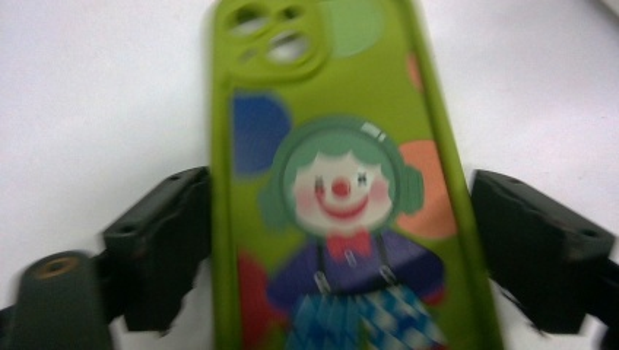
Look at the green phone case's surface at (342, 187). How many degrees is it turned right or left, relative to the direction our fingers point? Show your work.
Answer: Normal (right, down, forward): (0.00, -0.30, -0.95)
Fingers: (0.00, -0.30, 0.95)
Result: 0 deg
